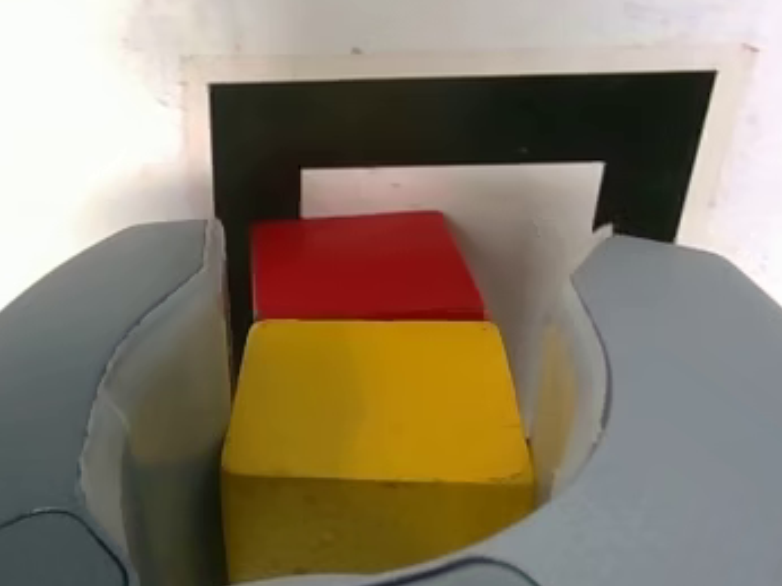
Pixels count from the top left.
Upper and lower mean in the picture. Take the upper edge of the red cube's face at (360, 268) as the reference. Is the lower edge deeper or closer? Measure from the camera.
Closer.
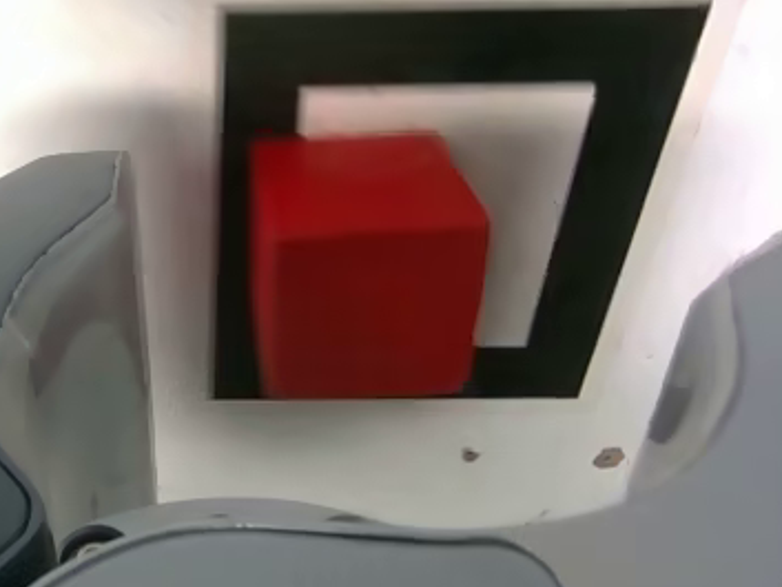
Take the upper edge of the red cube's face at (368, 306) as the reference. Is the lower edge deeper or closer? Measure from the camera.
Deeper.
